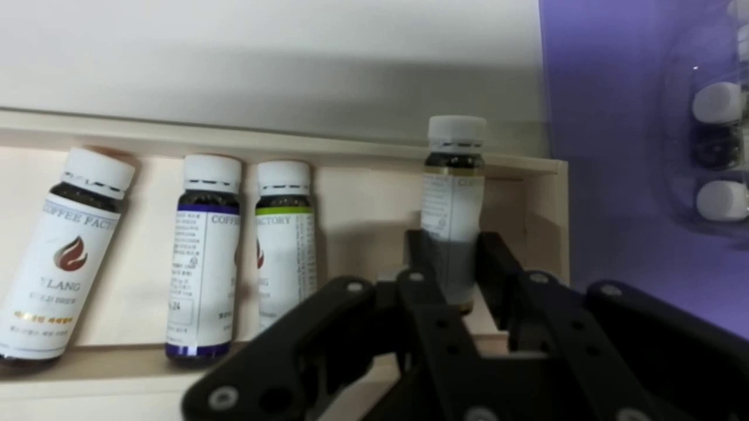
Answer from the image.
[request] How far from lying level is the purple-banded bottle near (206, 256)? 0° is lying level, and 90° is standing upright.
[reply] 0 deg
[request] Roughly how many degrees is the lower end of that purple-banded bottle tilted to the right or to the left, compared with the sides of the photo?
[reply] left by 5 deg
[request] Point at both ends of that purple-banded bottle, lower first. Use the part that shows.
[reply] (197, 363) and (215, 155)
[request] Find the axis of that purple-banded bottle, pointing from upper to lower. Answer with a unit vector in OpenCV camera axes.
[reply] [-0.06, 1.00, -0.06]
